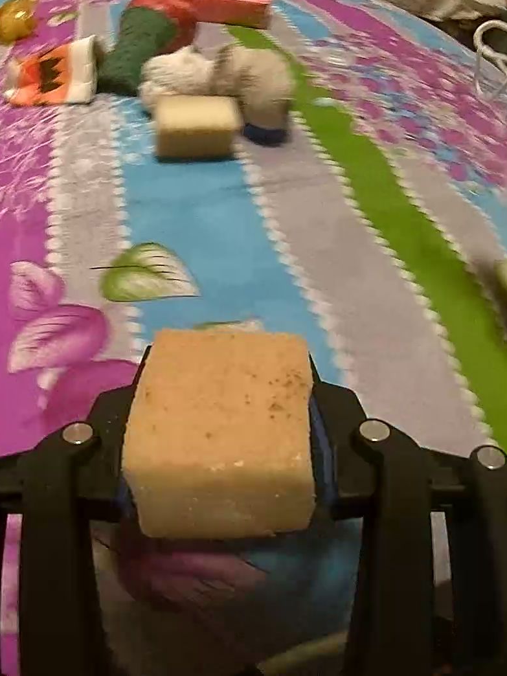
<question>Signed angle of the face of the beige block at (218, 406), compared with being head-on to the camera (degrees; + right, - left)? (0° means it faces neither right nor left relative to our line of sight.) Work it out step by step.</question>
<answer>Normal (right, down, forward): (0.12, -0.63, -0.77)
Result: 4</answer>
